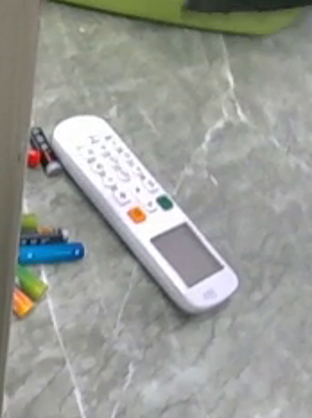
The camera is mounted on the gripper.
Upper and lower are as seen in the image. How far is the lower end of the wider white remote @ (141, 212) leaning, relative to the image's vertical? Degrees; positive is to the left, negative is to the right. -39
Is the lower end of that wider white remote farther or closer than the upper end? Closer.
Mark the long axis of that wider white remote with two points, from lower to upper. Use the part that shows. (218, 306) and (64, 119)
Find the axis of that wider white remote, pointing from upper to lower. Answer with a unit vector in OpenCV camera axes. x=0.62, y=0.75, z=-0.24
